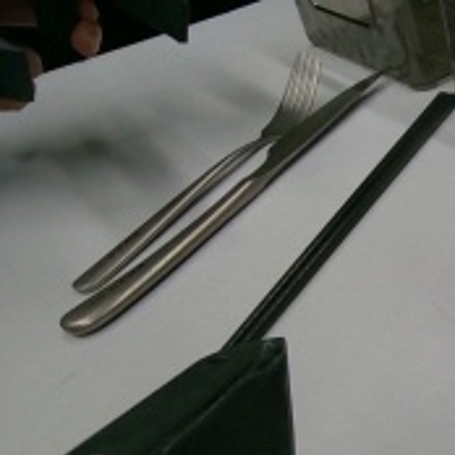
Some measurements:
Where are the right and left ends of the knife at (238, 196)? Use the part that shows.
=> (381, 69) and (79, 339)
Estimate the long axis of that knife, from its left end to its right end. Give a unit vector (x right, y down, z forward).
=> [0.62, -0.64, 0.46]
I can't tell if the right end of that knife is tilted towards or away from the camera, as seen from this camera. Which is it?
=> Away from the camera.
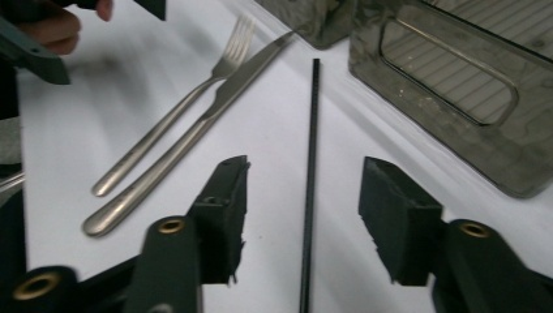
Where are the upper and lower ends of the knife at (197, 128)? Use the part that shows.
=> (290, 28) and (95, 239)
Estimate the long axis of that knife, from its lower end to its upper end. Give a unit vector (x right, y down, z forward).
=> [0.54, -0.74, 0.39]
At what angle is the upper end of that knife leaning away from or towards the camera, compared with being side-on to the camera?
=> 22° away from the camera.
